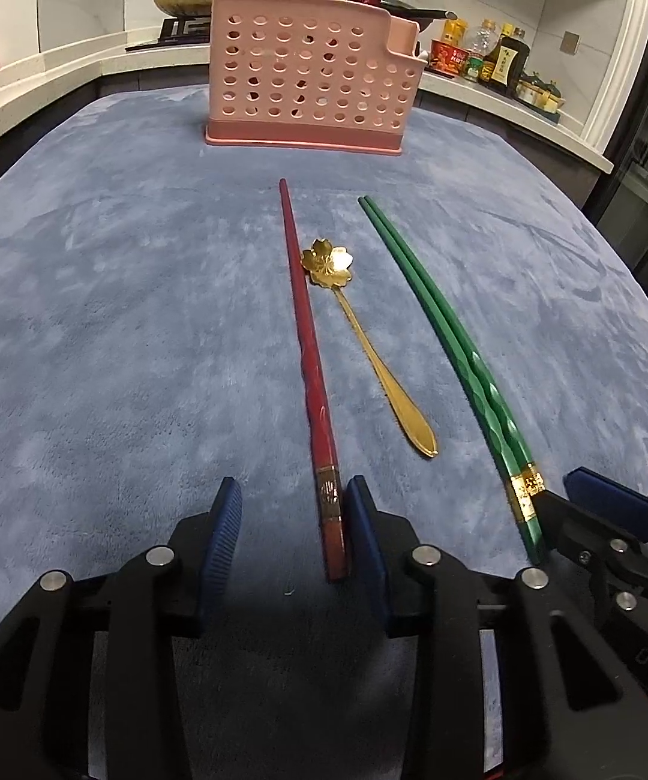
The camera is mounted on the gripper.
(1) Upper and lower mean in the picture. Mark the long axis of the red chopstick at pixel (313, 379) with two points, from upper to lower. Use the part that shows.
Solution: (281, 179) and (340, 580)
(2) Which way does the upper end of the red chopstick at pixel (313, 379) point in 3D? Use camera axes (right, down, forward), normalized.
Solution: (-0.14, -0.86, 0.49)
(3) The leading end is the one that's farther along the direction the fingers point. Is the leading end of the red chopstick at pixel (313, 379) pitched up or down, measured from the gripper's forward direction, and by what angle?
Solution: 44 degrees up
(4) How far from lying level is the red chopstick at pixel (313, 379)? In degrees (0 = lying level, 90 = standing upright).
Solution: 0 degrees
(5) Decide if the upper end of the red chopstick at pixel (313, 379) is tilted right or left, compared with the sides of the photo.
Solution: left
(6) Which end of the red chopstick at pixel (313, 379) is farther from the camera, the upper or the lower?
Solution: the upper end
